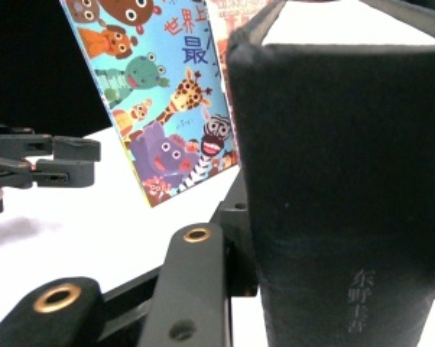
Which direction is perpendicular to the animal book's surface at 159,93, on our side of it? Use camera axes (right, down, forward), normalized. (0.54, 0.29, -0.79)
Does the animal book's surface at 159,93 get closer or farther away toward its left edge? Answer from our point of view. closer
